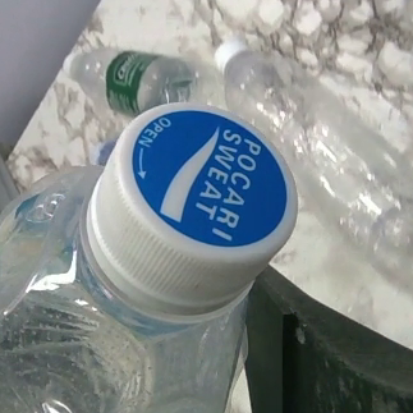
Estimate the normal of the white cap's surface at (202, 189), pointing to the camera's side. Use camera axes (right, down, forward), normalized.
(0.37, -0.46, -0.80)
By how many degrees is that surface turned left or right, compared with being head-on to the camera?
Right by 25°
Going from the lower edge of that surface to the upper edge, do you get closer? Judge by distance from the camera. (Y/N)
N
